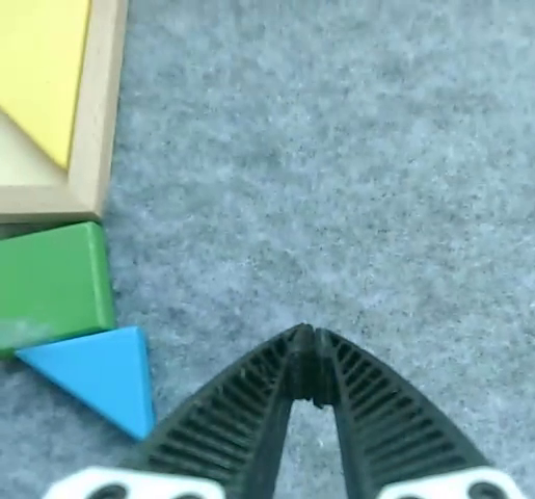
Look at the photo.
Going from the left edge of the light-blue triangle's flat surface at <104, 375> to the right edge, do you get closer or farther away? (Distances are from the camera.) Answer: closer
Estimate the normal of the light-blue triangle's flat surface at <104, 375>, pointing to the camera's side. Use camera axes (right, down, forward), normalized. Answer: x=-0.07, y=-0.28, z=-0.96
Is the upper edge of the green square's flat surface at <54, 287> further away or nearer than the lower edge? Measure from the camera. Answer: further away
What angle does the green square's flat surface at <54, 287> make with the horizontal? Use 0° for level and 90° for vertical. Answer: 1°
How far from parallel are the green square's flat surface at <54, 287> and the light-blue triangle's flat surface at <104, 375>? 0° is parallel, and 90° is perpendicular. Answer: 2°
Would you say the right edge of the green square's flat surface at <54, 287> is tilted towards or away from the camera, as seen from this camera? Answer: towards the camera
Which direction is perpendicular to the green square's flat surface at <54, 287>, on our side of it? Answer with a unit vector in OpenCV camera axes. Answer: x=-0.10, y=-0.29, z=-0.95
